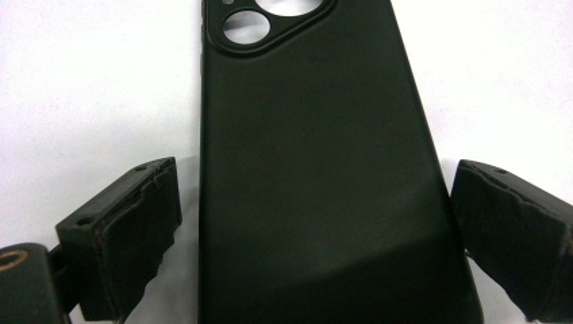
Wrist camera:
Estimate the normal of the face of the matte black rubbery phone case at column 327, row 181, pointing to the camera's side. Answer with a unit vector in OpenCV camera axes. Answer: [-0.02, -0.30, -0.95]
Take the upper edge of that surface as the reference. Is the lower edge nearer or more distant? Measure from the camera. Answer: Nearer
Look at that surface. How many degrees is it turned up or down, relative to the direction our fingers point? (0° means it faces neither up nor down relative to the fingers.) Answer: 36 degrees up
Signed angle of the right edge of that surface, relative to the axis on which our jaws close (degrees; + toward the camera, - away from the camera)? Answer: 1
